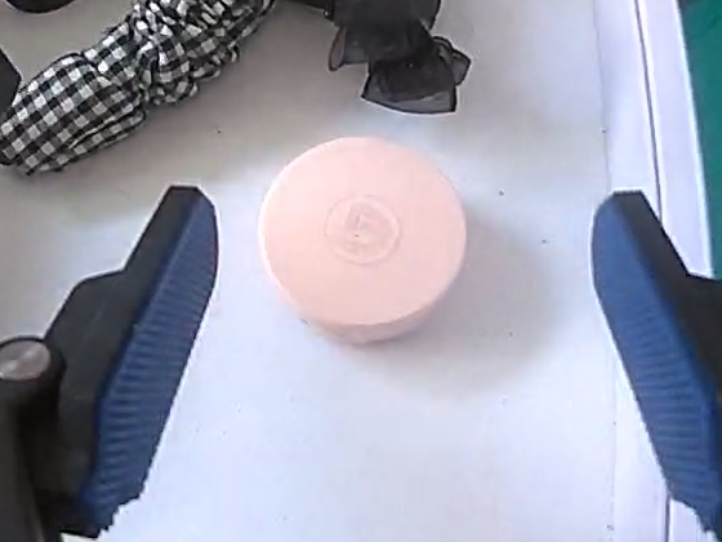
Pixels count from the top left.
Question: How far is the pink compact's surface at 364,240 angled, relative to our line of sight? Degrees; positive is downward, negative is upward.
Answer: -16

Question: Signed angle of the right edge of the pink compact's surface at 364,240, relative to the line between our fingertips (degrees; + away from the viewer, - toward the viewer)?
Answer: 0

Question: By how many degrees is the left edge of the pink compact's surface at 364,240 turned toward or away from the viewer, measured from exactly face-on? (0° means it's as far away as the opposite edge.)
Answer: Away from the viewer by 2°.

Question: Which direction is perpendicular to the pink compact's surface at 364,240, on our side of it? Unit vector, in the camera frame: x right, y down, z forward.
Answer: x=-0.04, y=-0.25, z=-0.97

